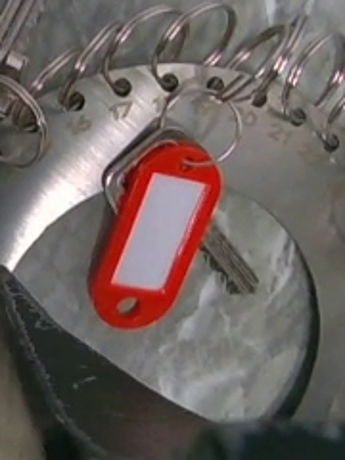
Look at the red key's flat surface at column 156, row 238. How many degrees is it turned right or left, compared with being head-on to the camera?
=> right by 22 degrees
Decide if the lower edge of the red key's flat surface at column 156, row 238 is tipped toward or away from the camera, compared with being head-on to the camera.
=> away from the camera
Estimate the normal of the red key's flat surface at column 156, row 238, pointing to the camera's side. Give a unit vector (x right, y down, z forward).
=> [0.37, 0.36, -0.86]
